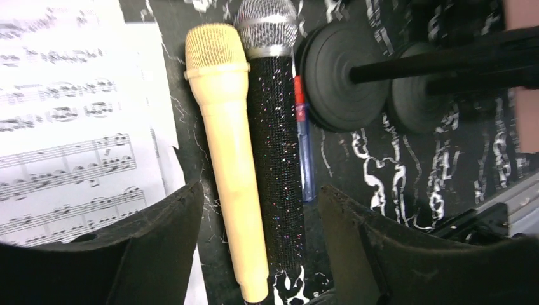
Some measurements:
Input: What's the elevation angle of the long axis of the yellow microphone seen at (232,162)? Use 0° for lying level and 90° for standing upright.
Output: 4 degrees
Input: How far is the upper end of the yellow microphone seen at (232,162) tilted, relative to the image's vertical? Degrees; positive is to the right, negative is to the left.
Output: -10
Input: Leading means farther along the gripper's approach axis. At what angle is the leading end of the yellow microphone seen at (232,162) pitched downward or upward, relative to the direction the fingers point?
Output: 54 degrees upward
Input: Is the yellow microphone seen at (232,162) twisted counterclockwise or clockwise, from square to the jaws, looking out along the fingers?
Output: counterclockwise
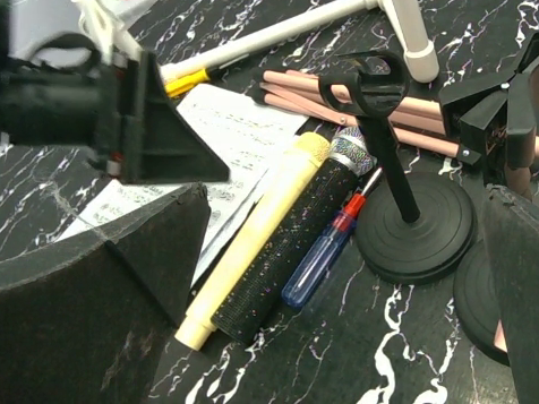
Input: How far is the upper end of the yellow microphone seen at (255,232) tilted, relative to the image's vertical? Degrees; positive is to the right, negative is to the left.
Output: 34
